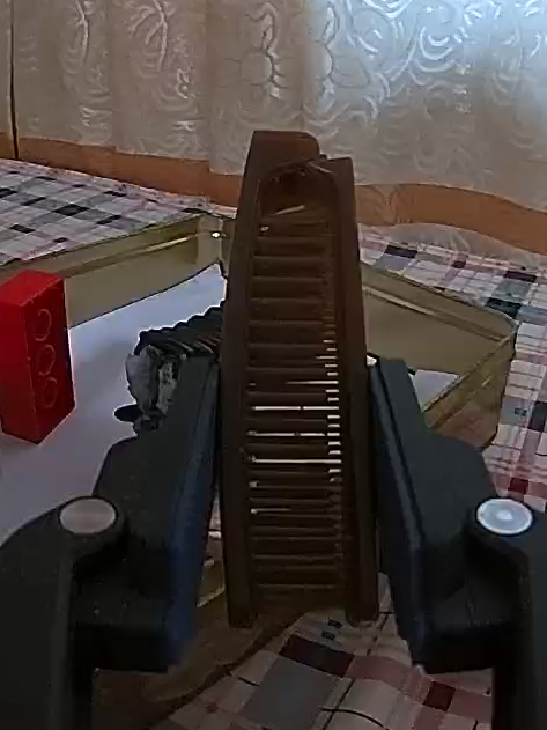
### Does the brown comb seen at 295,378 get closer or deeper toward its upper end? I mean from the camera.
deeper

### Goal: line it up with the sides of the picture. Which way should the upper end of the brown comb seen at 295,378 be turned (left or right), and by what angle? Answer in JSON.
{"turn": "right", "degrees": 1}

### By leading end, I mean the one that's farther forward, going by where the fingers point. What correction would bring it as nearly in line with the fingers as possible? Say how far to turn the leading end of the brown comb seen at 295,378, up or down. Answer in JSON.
{"turn": "down", "degrees": 37}

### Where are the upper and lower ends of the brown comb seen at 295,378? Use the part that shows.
290,130 and 299,624

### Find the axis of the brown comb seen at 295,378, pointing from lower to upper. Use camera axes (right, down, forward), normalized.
(0.00, -0.91, 0.41)

